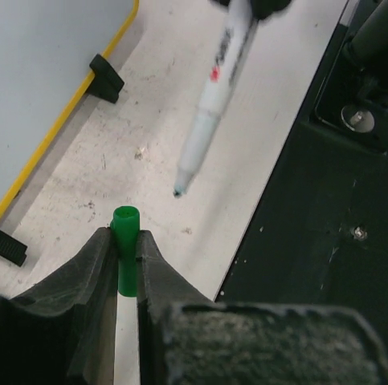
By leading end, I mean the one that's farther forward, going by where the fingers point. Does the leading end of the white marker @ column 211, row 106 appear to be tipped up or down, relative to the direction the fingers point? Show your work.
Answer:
Ends: upper column 250, row 0; lower column 177, row 197
Axis, lower to upper (right, down, forward): [0.34, -0.87, -0.35]
Fingers: [-0.09, -0.77, 0.64]
Result: up
